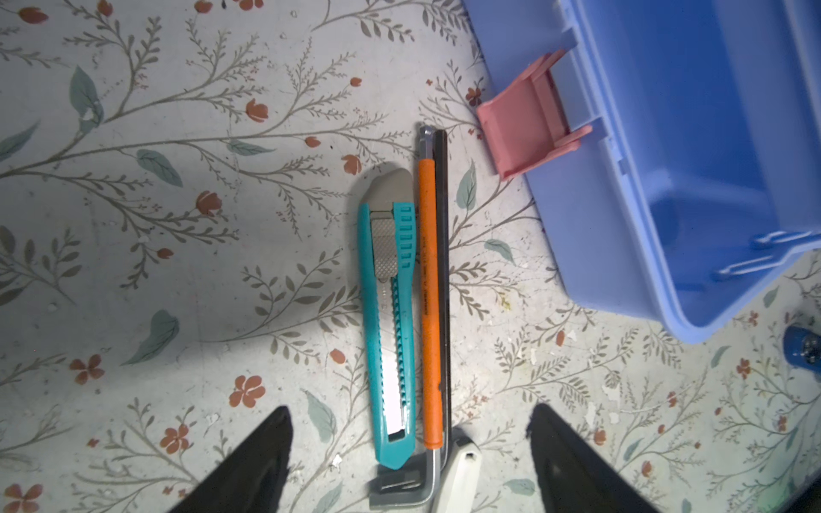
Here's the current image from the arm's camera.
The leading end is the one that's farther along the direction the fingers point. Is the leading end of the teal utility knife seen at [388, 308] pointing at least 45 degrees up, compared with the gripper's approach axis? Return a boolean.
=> True
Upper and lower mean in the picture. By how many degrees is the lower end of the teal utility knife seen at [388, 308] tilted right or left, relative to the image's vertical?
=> 2 degrees right
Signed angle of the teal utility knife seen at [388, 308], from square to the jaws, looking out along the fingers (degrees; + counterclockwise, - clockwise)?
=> 2
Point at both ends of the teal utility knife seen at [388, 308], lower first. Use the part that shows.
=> [395, 469] and [383, 169]
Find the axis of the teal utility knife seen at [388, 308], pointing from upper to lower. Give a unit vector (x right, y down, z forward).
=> (0.04, 1.00, 0.04)
